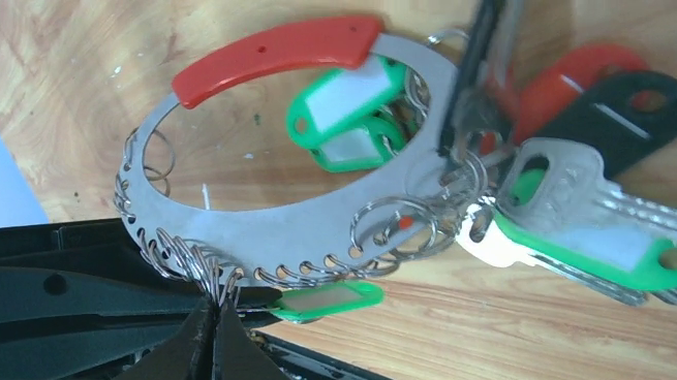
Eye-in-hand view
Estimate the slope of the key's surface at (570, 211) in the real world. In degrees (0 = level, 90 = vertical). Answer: 31°.
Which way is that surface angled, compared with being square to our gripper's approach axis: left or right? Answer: Left.
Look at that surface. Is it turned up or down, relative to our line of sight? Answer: Down.
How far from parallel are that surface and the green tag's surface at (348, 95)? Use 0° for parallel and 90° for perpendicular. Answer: 13°.
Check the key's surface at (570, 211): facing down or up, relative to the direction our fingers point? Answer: Up.
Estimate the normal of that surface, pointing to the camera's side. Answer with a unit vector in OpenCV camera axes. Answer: [-0.26, 0.13, -0.96]
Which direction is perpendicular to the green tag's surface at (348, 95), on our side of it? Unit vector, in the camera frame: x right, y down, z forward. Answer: [-0.47, 0.09, -0.88]
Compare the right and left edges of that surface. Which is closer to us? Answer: The right edge.
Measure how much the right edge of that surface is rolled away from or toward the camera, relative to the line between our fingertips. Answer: Toward the camera by 41°.
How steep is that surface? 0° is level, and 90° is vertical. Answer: 25°.
